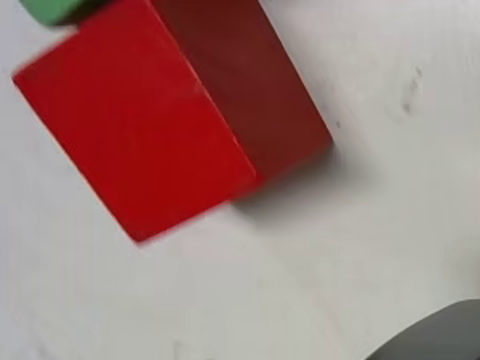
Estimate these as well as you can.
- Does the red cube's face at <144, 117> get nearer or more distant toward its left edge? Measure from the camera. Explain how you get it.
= Normal (right, down, forward): (-0.49, 0.27, -0.83)
Result: more distant
